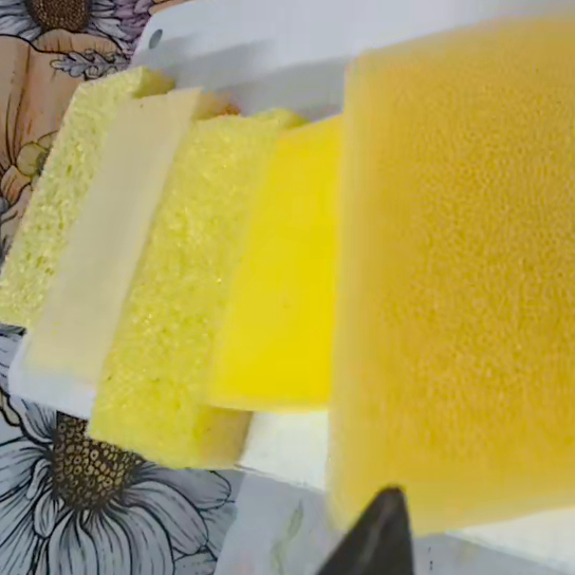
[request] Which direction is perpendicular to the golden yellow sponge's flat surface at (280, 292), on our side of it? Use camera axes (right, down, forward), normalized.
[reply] x=-0.80, y=-0.21, z=-0.56
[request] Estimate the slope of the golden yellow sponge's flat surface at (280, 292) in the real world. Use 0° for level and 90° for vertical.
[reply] 2 degrees
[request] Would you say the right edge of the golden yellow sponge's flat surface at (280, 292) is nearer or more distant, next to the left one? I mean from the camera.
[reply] Nearer
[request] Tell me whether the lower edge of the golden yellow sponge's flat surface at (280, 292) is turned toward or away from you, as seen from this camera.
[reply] Toward
